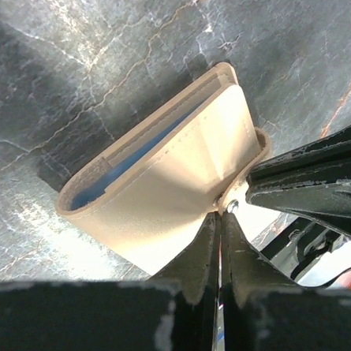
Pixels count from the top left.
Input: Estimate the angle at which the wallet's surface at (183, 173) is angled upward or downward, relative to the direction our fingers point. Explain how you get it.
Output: Normal (right, down, forward): (0.48, 0.49, -0.73)
Fingers: (0.09, -0.77, 0.63)
Result: 13° up
